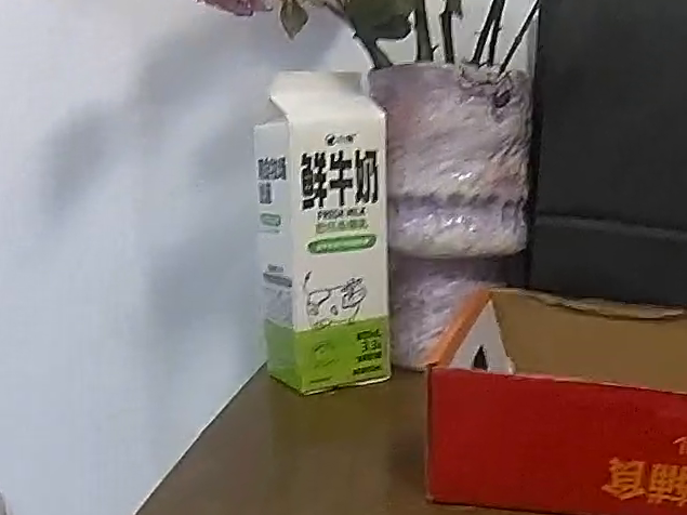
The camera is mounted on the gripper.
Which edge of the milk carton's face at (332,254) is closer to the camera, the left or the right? the left edge
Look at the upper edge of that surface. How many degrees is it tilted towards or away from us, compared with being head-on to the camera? towards us by 6 degrees
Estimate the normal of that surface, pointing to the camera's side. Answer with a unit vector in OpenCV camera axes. x=0.42, y=0.10, z=-0.90
